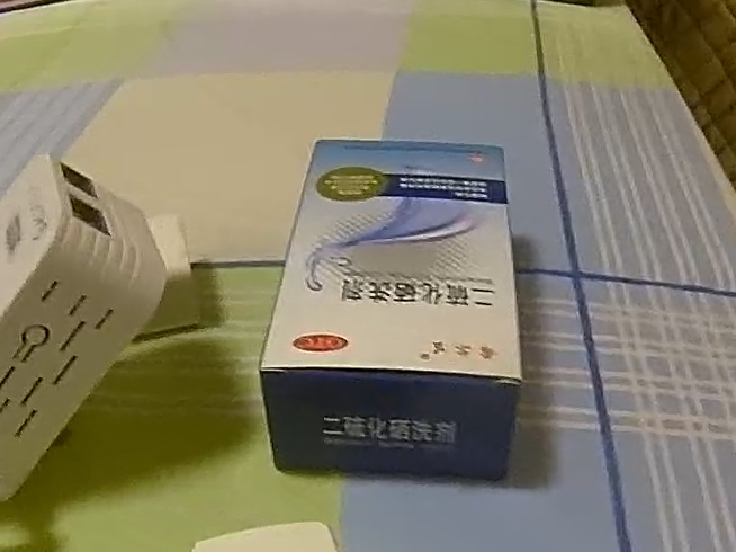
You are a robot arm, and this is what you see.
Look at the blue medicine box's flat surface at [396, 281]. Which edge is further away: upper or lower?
Upper

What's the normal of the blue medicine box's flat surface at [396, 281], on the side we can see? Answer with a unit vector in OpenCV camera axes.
x=-0.01, y=-0.79, z=-0.61

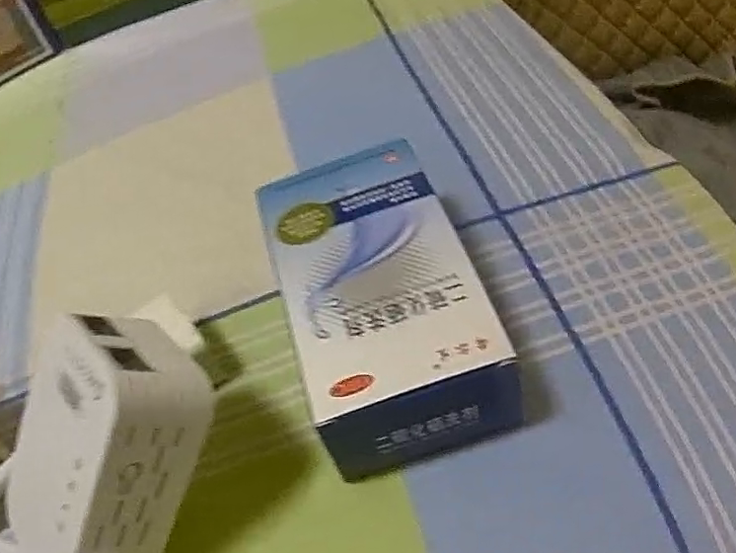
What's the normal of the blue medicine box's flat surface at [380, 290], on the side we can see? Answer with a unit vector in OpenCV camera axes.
x=-0.22, y=-0.66, z=-0.72

